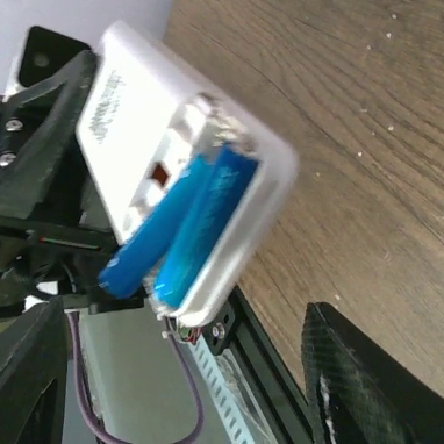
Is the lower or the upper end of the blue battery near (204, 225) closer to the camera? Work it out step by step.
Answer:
Ends: upper (244, 151); lower (162, 301)
Axis, lower to upper (right, down, forward): x=0.45, y=-0.81, z=-0.37
Result: upper
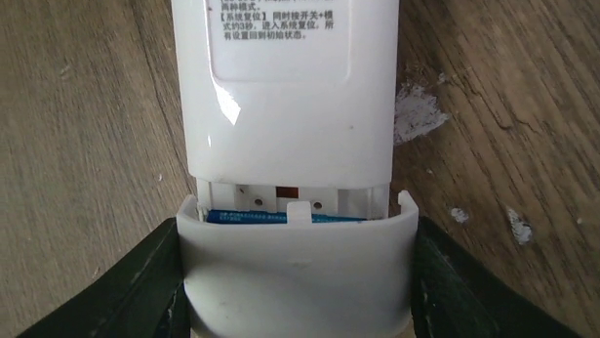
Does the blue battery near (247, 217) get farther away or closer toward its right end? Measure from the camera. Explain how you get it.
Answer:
Ends: right (286, 218); left (206, 216)
Axis, left to right (right, down, forward): x=0.99, y=0.01, z=-0.11
Result: closer
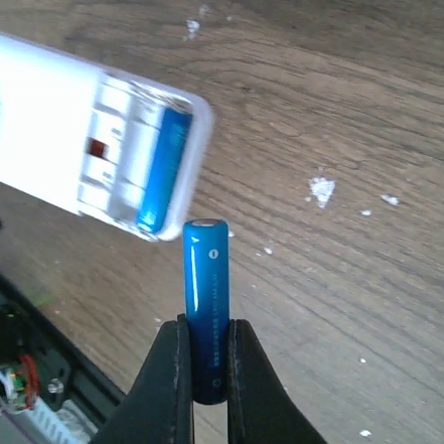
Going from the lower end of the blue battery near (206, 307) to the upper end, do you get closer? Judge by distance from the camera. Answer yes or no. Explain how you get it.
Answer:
Ends: upper (201, 219); lower (212, 404)
Axis, lower to upper (right, down, forward): x=-0.05, y=-0.98, z=-0.17
Result: yes
